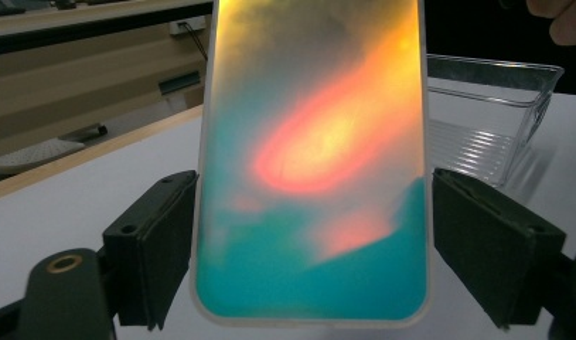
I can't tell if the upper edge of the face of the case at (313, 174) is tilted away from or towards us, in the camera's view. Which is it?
Away.
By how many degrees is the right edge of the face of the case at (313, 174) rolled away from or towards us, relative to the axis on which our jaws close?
1 deg towards.
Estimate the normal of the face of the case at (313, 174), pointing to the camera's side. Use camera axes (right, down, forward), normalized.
x=-0.01, y=-0.16, z=-0.99
